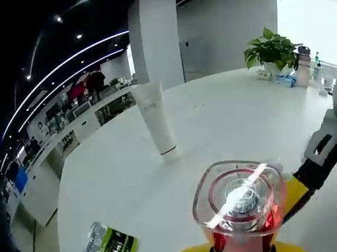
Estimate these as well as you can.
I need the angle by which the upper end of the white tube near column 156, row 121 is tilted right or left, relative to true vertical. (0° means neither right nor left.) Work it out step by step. Ends: upper column 144, row 81; lower column 172, row 161
Axis, lower to upper (right, down, forward): [-0.33, -0.87, -0.36]
Up: [-0.31, -0.86, -0.39]
Result: left by 1 deg
